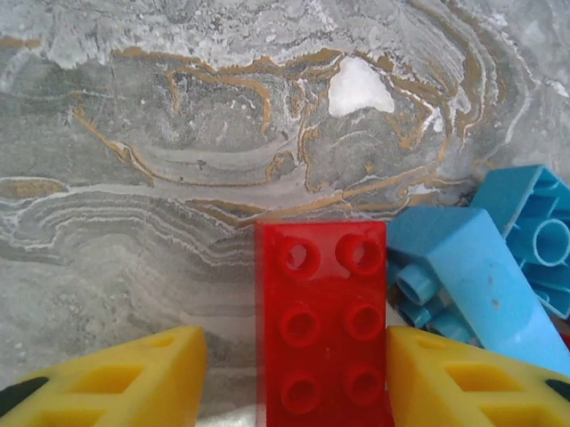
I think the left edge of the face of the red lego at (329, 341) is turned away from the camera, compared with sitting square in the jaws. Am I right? no
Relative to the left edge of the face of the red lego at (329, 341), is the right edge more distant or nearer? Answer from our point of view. more distant
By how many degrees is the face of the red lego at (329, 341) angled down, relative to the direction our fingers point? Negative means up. -24
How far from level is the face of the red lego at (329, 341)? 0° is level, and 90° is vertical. 3°
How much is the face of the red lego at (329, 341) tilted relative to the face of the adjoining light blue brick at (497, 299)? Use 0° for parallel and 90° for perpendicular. 3°
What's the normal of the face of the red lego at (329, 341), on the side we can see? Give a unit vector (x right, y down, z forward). [0.16, 0.02, -0.99]
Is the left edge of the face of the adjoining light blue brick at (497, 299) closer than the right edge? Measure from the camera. yes
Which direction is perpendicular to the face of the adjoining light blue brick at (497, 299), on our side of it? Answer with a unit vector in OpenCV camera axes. [0.16, 0.06, -0.99]
